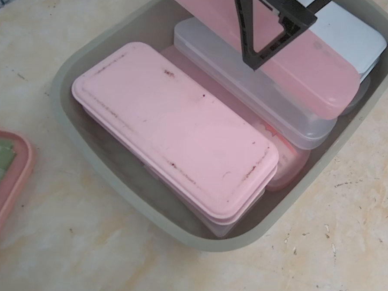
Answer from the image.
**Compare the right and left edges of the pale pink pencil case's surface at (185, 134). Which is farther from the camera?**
Left

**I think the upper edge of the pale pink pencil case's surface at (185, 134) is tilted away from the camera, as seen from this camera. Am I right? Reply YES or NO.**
YES

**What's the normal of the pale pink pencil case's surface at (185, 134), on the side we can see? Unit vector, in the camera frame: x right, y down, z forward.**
(-0.13, -0.45, -0.88)

